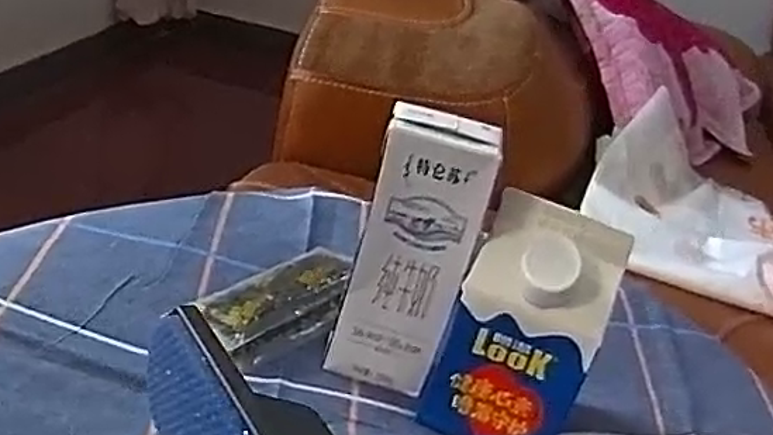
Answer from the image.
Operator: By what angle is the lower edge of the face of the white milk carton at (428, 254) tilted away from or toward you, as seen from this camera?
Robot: Away from me by 26°.
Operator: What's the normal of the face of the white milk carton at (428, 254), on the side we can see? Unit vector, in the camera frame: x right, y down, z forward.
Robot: [-0.13, 0.40, -0.91]
